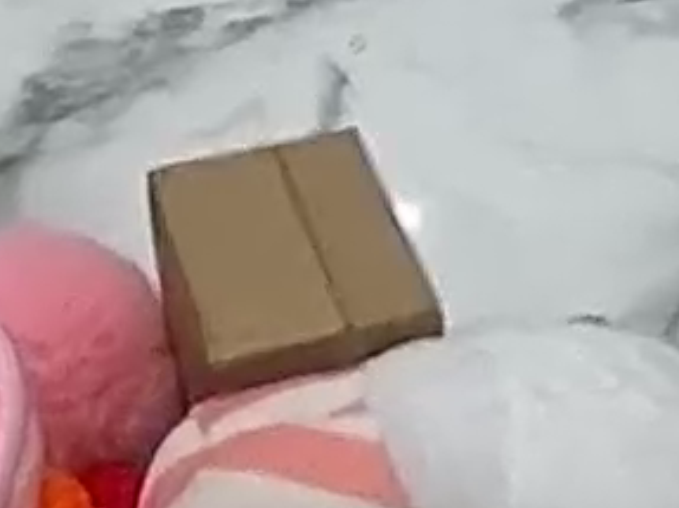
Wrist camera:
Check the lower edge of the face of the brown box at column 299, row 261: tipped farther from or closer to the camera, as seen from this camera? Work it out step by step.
Normal (right, down, forward): [-0.07, -0.75, -0.65]
Result: Closer to the camera.
